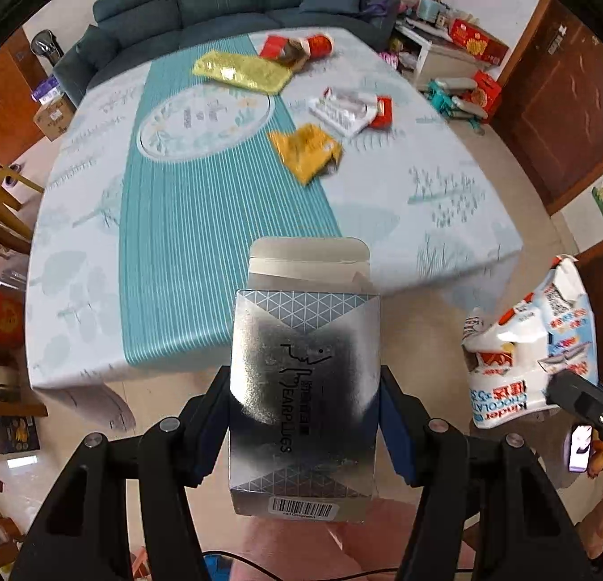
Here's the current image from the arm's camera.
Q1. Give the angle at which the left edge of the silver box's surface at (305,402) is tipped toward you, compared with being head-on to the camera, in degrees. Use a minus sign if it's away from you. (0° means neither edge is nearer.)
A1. 0

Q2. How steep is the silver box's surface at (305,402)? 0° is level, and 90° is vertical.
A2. 3 degrees

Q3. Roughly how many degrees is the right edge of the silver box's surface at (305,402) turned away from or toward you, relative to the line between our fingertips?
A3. 2 degrees toward me

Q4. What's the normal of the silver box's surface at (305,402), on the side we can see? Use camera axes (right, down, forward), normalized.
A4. [-0.01, -0.28, -0.96]

